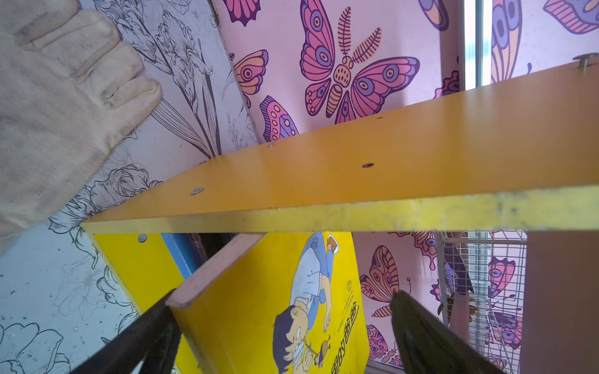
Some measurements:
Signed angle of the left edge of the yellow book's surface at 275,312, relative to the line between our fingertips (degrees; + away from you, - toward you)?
-56
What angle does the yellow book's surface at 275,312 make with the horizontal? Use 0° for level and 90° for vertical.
5°
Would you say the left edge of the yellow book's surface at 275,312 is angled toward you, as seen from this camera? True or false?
True
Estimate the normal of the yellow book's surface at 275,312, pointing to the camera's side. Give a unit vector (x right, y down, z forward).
x=0.86, y=-0.05, z=-0.50
